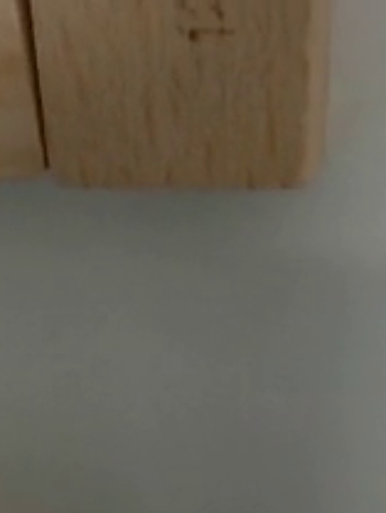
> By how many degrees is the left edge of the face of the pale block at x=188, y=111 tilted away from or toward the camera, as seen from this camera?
14 degrees away from the camera.
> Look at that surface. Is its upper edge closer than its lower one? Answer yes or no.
Yes.
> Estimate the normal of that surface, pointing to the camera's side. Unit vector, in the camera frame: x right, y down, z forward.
[-0.23, 0.31, -0.92]
